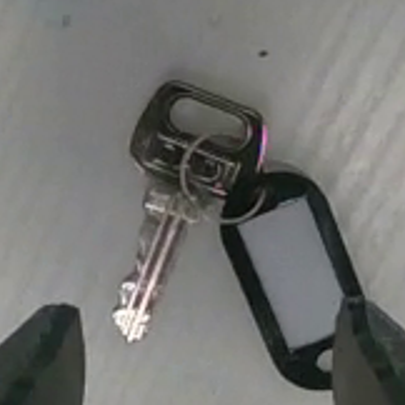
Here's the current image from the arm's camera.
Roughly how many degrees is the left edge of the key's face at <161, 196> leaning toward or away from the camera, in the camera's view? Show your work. Normal (right, down, forward): x=-0.01, y=0.28, z=-0.96
Result: away from the camera by 3 degrees
